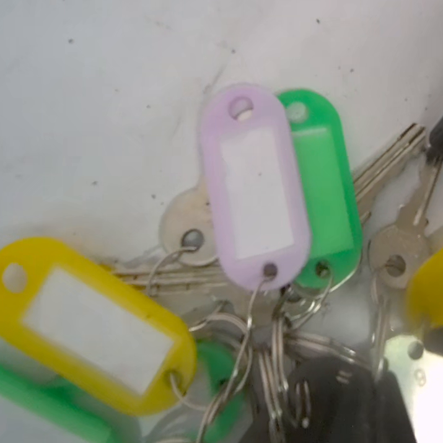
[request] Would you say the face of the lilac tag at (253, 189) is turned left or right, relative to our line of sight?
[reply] Left
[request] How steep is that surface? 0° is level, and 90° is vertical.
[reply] 7 degrees
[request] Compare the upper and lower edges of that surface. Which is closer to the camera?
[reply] The lower edge
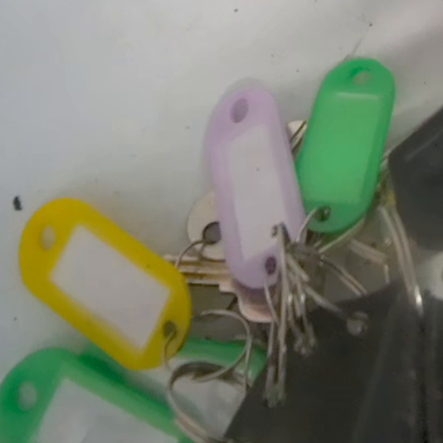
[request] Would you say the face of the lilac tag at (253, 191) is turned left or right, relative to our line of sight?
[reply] Left
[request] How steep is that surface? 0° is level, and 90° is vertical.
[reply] 17 degrees
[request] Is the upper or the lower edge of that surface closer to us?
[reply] The lower edge
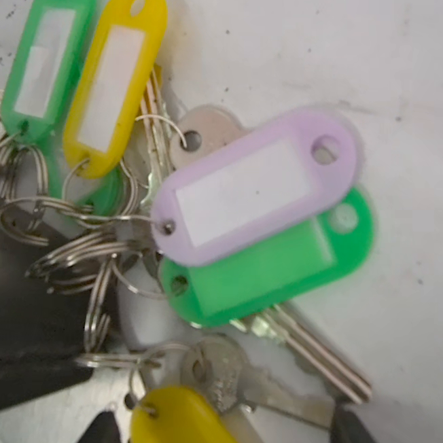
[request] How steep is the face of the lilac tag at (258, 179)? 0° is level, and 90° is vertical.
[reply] 13 degrees
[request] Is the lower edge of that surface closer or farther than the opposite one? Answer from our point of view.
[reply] Closer
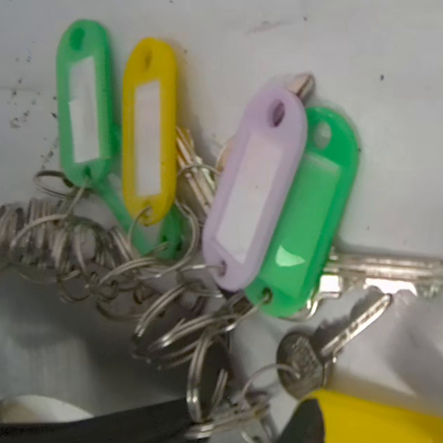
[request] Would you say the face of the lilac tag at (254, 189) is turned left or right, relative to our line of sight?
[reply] Left
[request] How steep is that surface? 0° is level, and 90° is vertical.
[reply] 4 degrees
